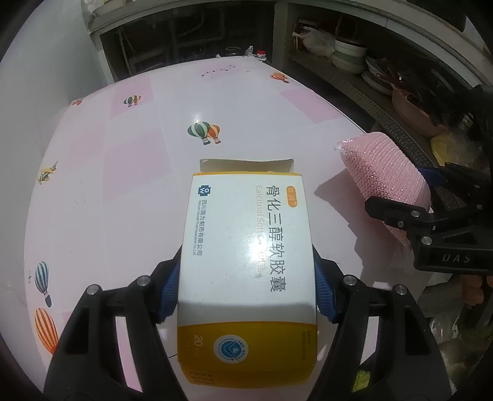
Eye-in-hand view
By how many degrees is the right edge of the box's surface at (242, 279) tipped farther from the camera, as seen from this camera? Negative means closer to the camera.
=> -2
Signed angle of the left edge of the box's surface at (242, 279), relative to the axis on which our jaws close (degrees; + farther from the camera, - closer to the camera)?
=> 1
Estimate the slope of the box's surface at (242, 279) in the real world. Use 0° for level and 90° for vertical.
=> 2 degrees
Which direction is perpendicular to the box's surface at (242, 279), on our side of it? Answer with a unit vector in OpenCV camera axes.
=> x=-0.01, y=-0.52, z=-0.85
